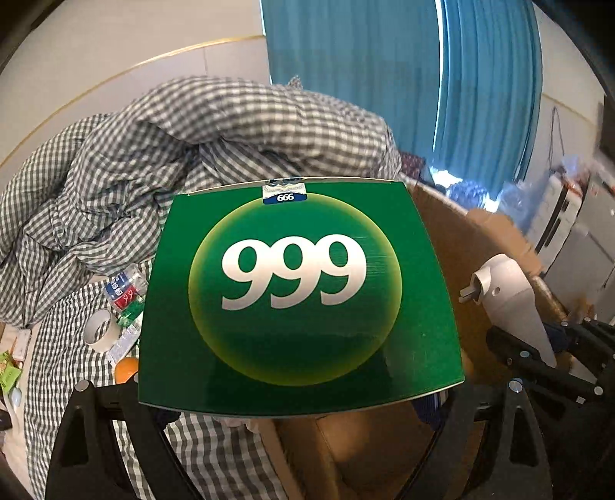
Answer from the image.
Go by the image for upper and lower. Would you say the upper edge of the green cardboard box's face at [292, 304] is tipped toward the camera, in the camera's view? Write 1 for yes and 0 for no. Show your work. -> Normal (right, down, forward): (0.01, -0.53, -0.85)
Result: 0
